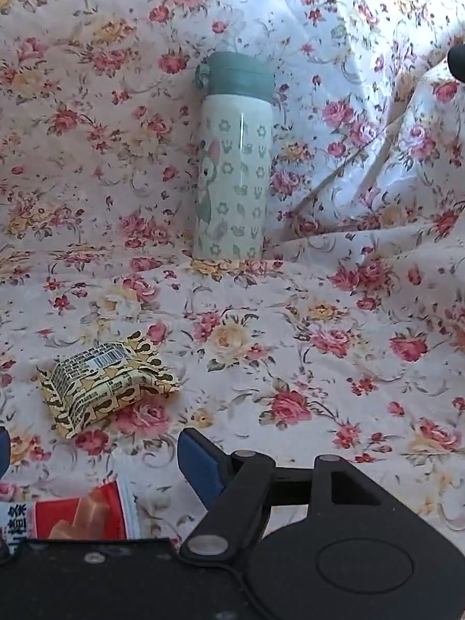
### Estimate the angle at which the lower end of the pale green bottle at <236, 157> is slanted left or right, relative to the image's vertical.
3° left

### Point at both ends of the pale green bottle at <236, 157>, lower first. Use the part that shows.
<227, 264> and <237, 51>

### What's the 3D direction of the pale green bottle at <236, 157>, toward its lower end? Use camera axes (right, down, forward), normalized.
[-0.15, 0.92, 0.35]

